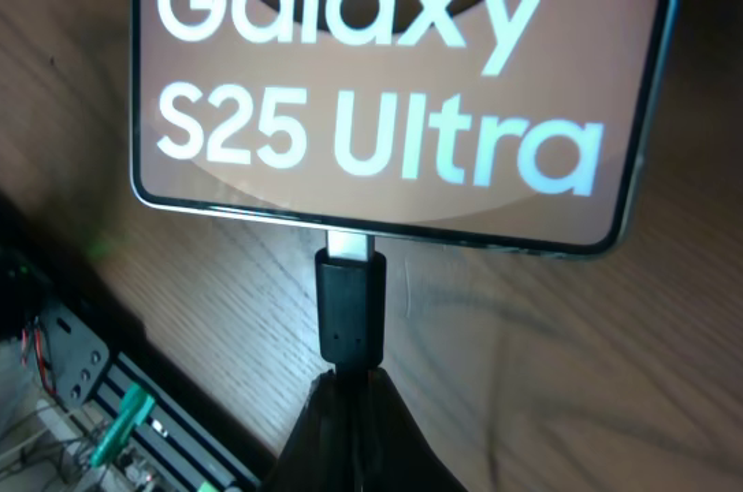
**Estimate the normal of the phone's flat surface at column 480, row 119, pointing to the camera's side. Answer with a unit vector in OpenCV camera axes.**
(-0.13, 0.23, -0.96)

